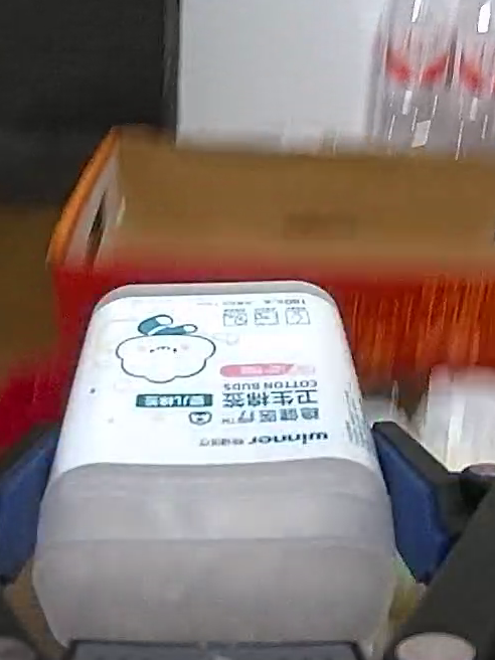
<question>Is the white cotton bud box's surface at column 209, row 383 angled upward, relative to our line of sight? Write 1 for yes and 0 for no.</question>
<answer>1</answer>
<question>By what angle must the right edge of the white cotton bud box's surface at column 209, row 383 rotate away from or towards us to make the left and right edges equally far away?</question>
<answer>0 degrees</answer>
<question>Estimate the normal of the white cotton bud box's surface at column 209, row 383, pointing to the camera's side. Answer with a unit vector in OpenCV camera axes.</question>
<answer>x=0.03, y=-0.81, z=-0.59</answer>
